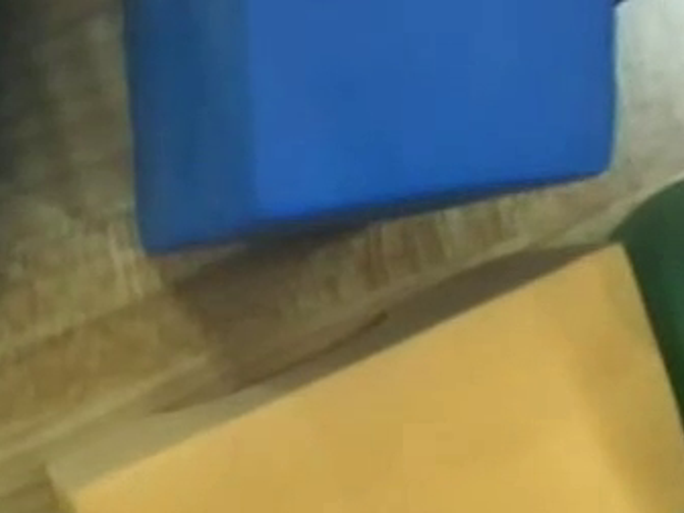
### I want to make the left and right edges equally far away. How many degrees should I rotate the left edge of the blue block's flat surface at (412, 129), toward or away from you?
turn it 13 deg away from me

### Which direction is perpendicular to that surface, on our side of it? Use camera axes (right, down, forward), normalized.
[0.19, -0.05, -0.98]

